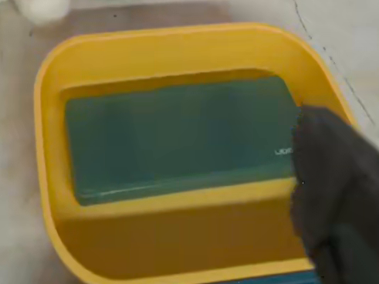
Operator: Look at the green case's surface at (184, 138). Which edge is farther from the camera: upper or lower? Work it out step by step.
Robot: Normal (right, down, forward): [0.23, -0.39, -0.89]
Result: the upper edge
